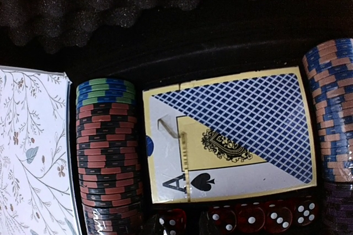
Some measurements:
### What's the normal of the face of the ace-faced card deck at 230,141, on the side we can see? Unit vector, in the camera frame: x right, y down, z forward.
x=-0.27, y=-0.15, z=-0.95

